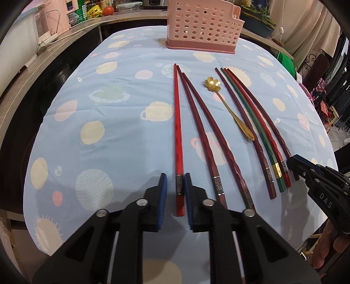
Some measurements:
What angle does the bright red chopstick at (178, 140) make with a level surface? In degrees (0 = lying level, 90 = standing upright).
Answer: 0 degrees
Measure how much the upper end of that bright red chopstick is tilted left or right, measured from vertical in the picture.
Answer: left by 2 degrees
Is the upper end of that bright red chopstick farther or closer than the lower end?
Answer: farther
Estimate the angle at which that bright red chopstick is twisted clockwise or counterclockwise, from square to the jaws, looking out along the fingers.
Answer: counterclockwise by 2 degrees
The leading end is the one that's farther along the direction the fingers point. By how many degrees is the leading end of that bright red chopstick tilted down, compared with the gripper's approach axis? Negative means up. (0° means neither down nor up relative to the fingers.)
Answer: -47
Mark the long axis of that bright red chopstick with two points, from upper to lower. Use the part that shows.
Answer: (175, 63) and (180, 216)
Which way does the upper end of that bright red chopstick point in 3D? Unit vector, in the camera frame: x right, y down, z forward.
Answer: (-0.02, -0.89, 0.46)
